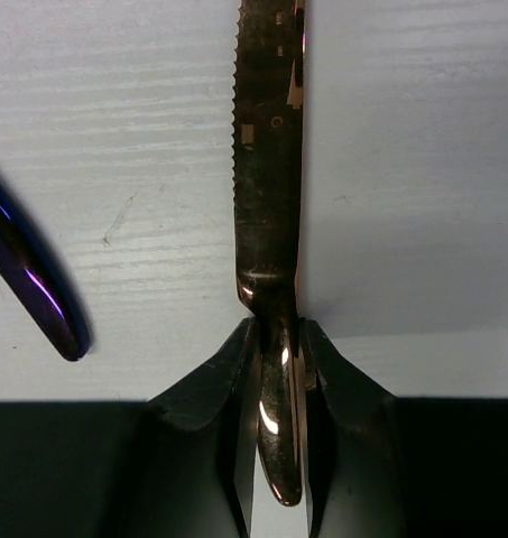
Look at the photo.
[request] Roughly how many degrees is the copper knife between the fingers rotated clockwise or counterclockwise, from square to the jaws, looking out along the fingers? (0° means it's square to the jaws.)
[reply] 1 degree counterclockwise.
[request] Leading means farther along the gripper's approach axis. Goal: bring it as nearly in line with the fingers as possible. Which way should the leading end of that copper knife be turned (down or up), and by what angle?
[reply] Turn it 66 degrees down.
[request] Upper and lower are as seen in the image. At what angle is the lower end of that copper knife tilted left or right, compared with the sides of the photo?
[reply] 2 degrees right.
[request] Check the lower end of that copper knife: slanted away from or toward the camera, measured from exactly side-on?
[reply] Away.
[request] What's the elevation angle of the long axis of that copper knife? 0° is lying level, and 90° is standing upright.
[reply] 2 degrees.
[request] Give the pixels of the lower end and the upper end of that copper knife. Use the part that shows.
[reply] (x=281, y=506) and (x=262, y=0)
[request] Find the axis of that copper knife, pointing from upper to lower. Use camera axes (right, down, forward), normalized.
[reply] x=0.05, y=0.90, z=0.43
